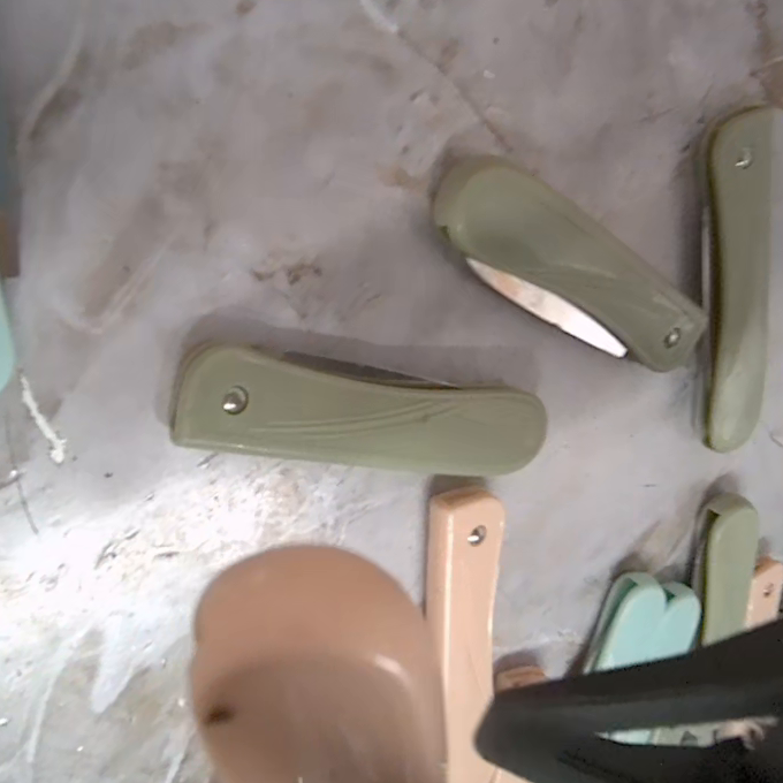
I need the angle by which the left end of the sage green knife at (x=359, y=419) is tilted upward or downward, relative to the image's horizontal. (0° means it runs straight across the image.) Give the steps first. Ends: left (x=175, y=391); right (x=543, y=448)
Result: 9 degrees up
